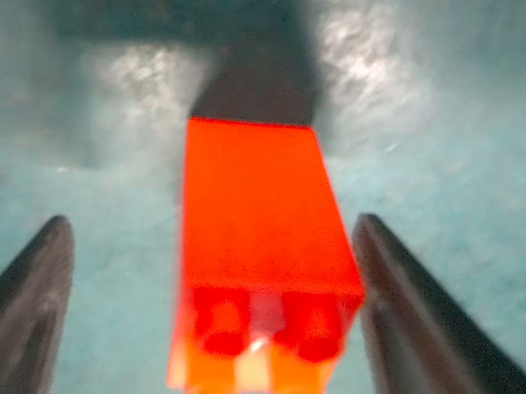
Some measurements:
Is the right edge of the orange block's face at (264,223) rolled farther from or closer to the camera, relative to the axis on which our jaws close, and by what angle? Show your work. Normal (right, down, forward): [0.18, -0.64, -0.75]
Line between the fingertips: [0.99, -0.03, 0.11]
Result: 7 deg farther from the camera
